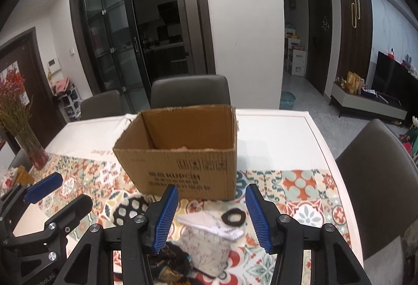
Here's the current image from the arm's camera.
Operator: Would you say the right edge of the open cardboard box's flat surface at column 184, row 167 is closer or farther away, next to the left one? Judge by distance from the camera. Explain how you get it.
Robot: Normal (right, down, forward): x=-0.12, y=0.65, z=-0.75
Result: Closer.
